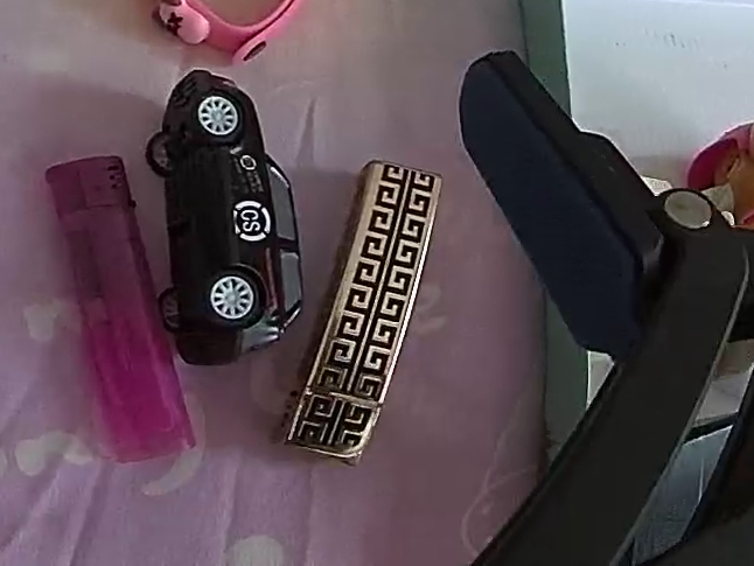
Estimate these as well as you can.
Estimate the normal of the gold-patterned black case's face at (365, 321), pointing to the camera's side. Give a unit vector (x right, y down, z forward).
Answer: [0.30, -0.16, -0.94]
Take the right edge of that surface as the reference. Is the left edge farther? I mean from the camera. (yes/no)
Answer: no
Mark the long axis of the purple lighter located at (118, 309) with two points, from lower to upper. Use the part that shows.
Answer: (151, 458) and (89, 157)
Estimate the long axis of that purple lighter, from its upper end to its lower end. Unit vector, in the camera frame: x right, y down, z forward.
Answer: [0.29, 0.96, 0.00]
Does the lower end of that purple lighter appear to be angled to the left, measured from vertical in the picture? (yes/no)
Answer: no
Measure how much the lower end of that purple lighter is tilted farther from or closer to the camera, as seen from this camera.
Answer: closer to the camera by 3 degrees
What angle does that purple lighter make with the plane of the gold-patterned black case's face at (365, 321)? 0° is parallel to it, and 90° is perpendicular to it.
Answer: 4 degrees
